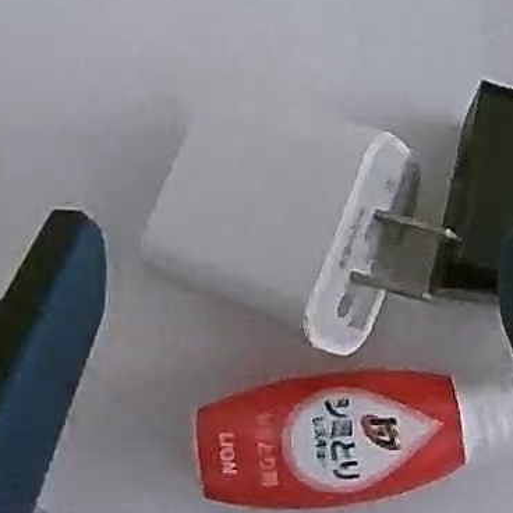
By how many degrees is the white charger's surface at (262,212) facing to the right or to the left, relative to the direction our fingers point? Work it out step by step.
Normal (right, down, forward): [-0.21, -0.20, -0.96]
Fingers: [0.04, -0.53, 0.85]
Result: 14 degrees to the left.
